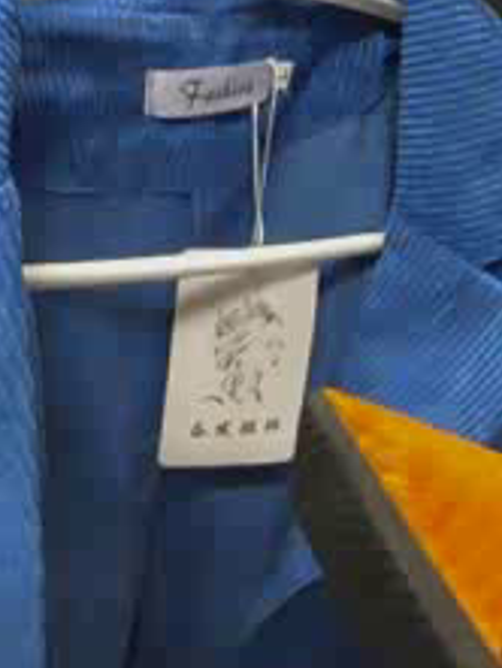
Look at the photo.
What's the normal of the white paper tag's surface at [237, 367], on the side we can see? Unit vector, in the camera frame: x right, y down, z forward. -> x=0.27, y=0.33, z=-0.90
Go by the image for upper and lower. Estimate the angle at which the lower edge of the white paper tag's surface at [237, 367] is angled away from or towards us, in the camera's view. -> Away from us by 22 degrees.
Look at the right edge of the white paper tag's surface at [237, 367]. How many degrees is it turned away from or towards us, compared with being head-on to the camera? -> Away from us by 16 degrees.
